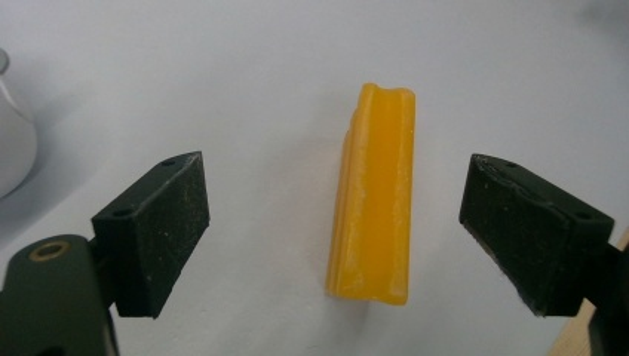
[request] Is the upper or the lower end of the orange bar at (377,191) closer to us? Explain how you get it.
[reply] Ends: upper (386,84); lower (368,301)
Axis, lower to upper (right, down, forward): x=0.14, y=-0.93, z=0.33
Result: lower
